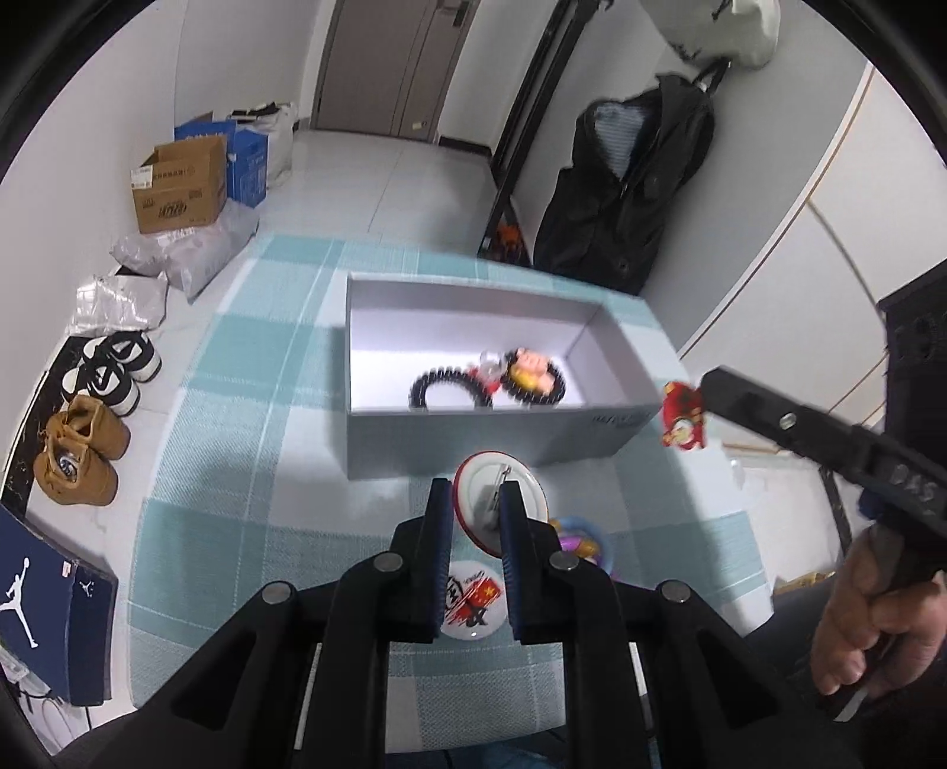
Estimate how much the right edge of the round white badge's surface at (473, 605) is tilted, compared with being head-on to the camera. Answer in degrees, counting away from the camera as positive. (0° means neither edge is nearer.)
15
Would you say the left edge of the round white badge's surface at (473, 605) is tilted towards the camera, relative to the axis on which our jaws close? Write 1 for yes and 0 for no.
1
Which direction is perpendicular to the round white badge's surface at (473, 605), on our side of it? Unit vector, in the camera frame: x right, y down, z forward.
(0.26, -0.65, -0.72)
